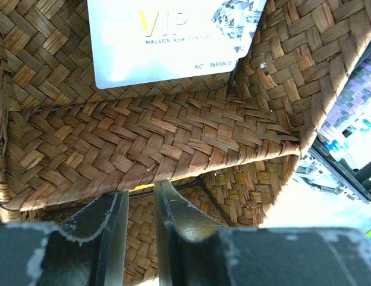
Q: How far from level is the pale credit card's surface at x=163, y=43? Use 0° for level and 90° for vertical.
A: 1°
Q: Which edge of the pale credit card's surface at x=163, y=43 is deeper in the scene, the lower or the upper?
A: lower
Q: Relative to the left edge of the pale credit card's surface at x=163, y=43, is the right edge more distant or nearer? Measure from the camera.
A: more distant
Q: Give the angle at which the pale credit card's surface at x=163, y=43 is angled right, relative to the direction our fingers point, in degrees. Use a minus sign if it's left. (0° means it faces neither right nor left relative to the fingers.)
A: 19
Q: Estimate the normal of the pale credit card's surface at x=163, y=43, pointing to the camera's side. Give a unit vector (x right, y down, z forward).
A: x=0.44, y=0.59, z=-0.68
